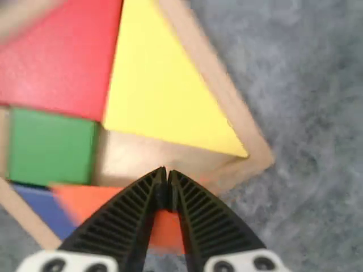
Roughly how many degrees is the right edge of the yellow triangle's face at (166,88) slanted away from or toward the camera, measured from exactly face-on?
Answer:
1 degree away
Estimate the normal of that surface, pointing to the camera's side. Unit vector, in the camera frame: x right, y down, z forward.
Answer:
(0.07, 0.24, -0.97)
